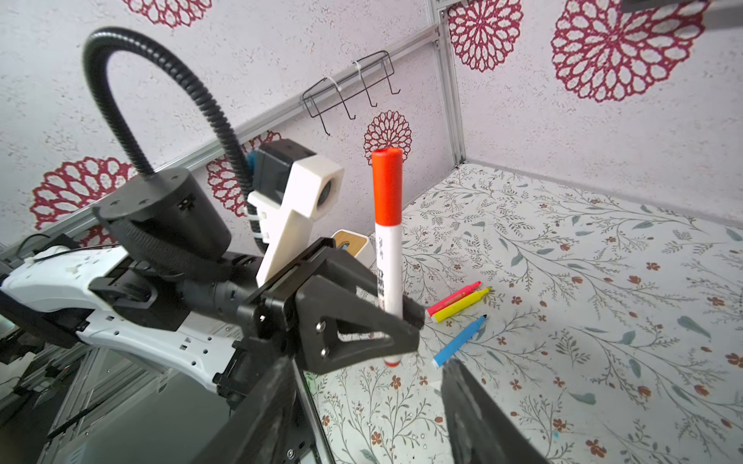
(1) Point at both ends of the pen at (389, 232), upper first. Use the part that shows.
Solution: (388, 147) and (389, 318)
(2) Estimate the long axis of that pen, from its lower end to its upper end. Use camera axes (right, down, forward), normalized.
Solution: x=-0.03, y=-0.91, z=-0.41
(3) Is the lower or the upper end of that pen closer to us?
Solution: upper
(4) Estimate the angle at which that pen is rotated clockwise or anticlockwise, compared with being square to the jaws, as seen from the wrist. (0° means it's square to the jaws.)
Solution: 2° anticlockwise
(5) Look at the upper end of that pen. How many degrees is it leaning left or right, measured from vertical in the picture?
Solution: 0°
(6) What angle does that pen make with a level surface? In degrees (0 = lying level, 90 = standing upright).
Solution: 68°
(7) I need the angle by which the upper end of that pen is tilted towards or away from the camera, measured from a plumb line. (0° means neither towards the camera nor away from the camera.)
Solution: 11° away
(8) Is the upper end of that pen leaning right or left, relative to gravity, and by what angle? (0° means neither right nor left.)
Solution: 20° right
